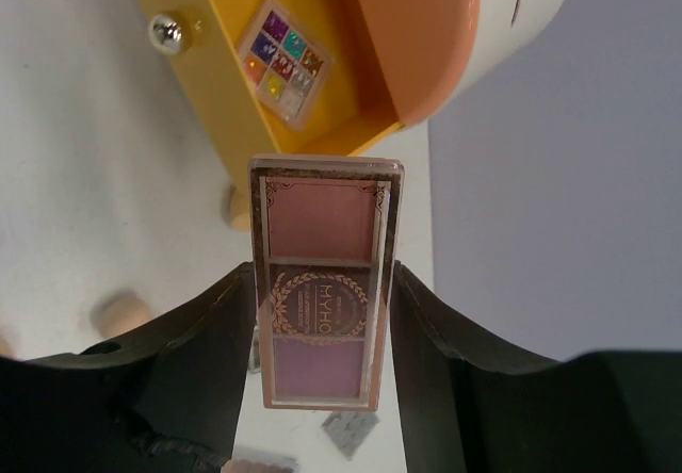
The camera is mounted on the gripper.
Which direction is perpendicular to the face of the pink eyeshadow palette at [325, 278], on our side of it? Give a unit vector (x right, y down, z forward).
x=-0.05, y=0.47, z=-0.88
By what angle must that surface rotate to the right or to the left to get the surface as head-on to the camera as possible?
turn it 5 degrees to the right
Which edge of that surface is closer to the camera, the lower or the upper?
the upper edge
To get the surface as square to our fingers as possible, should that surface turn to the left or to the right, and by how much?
turn it 3 degrees to the right
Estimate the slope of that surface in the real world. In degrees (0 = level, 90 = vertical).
46 degrees
